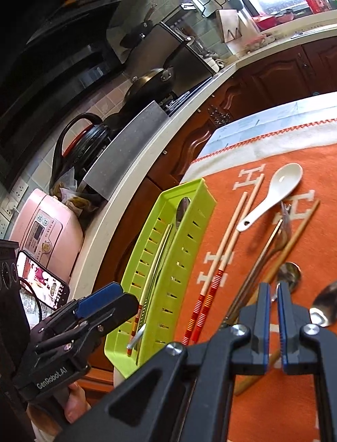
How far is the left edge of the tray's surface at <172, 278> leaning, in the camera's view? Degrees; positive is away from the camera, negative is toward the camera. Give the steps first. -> Normal (right, down, forward): [0.64, -0.04, -0.76]
Result: -42
